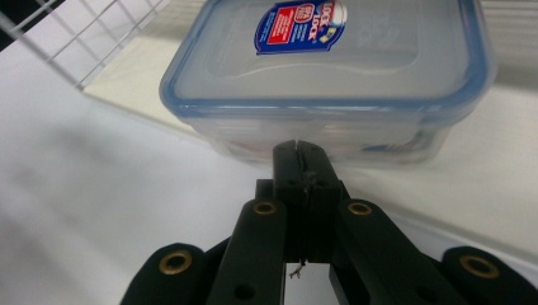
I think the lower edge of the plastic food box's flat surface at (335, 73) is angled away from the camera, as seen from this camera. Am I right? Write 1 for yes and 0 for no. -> 0
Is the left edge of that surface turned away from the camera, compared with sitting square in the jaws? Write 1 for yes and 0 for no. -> 1
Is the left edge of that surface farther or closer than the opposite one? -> farther
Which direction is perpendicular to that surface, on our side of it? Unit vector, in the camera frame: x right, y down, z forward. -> x=-0.28, y=-0.53, z=-0.80
